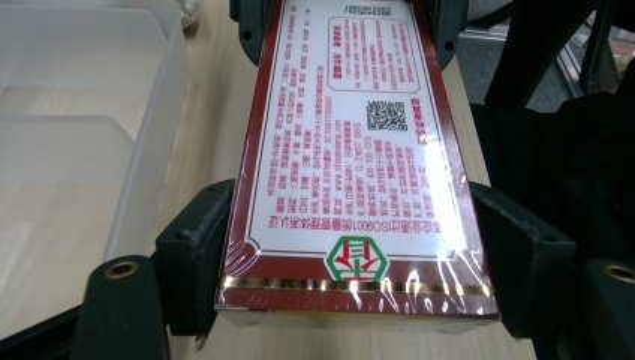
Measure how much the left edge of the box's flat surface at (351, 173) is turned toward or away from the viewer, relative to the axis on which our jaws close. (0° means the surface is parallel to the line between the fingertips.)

Toward the viewer by 2°.

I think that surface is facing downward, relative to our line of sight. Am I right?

No.

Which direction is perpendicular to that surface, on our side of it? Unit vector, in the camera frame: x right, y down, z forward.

(0.03, -0.48, -0.88)

